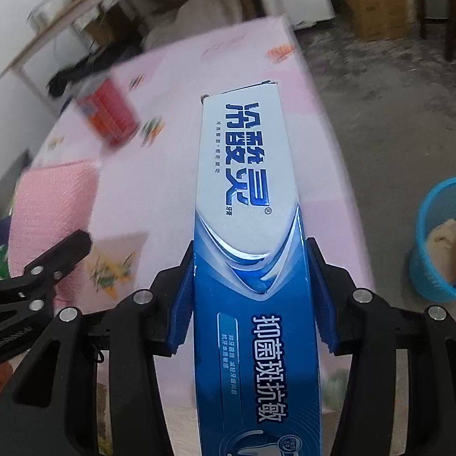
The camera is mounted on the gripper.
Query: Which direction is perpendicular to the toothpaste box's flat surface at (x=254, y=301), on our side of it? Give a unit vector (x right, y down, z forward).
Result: (-0.24, -0.41, -0.88)
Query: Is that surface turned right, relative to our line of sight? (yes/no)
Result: no
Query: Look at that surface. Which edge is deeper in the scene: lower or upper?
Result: the upper edge
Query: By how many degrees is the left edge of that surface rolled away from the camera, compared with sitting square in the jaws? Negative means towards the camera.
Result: 10
